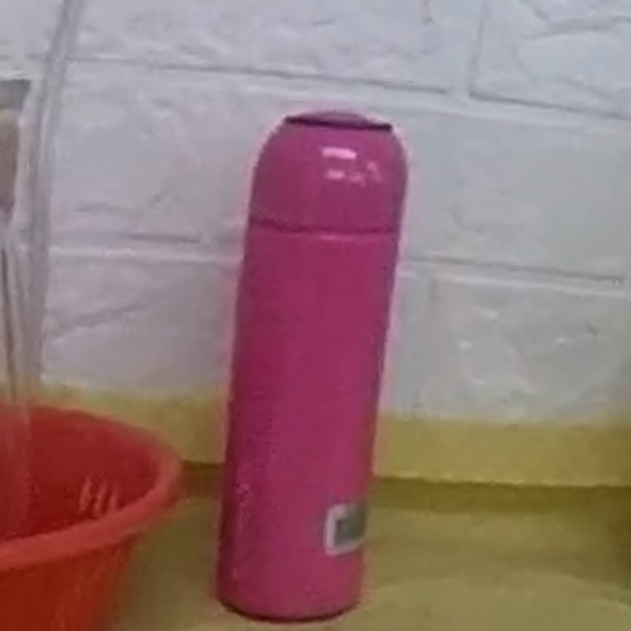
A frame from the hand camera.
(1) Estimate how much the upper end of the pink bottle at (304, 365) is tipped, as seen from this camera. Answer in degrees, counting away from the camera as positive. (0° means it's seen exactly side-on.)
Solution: -12
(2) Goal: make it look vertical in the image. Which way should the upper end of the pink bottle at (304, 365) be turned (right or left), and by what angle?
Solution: Turn it left by 7 degrees.
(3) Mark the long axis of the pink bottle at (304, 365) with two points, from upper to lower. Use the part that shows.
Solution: (344, 113) and (279, 620)
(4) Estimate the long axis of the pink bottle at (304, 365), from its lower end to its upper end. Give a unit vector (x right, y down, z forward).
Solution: (0.11, -0.98, -0.16)
